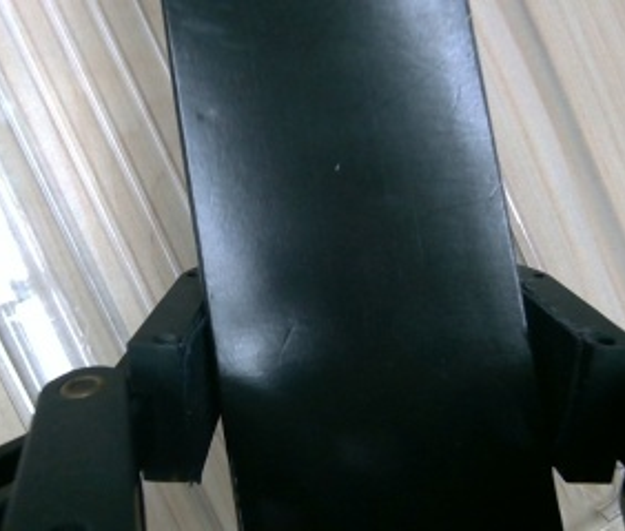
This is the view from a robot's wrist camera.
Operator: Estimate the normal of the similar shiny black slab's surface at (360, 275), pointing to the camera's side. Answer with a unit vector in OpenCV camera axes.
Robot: x=0.00, y=-0.10, z=-0.99
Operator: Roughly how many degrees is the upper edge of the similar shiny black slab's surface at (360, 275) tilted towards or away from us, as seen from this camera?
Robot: 5 deg away from us
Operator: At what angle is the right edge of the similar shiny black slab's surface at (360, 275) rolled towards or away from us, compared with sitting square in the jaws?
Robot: 0 deg
